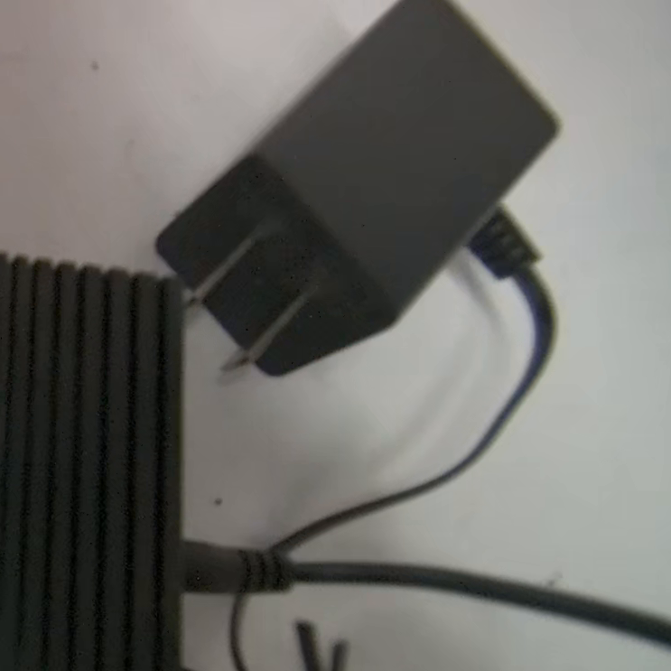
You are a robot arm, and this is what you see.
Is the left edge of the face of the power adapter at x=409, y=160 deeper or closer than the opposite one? closer
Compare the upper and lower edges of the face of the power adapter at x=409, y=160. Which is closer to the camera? lower
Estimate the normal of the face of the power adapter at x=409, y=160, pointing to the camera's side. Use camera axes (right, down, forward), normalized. [0.68, -0.35, -0.64]
